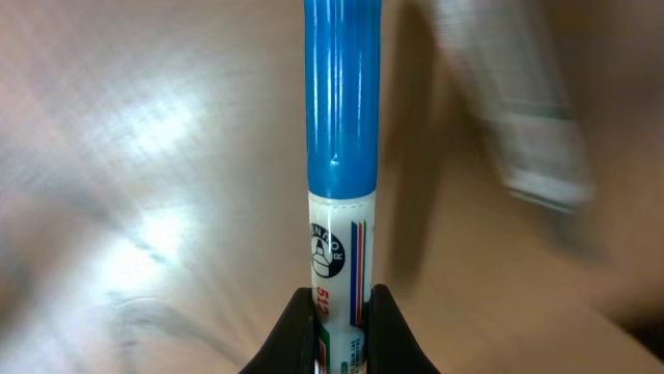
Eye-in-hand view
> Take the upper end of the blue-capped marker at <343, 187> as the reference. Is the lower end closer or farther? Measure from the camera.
farther
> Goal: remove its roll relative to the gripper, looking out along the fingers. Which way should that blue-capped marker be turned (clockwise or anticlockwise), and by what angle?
turn it clockwise by 1 deg
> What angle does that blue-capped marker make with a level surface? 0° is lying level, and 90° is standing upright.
7 deg
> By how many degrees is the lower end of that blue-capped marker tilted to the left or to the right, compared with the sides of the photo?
0 deg
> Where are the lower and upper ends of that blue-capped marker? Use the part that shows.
<342, 373> and <344, 0>
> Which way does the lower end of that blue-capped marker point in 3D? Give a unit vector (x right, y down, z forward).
[0.00, 0.97, 0.23]
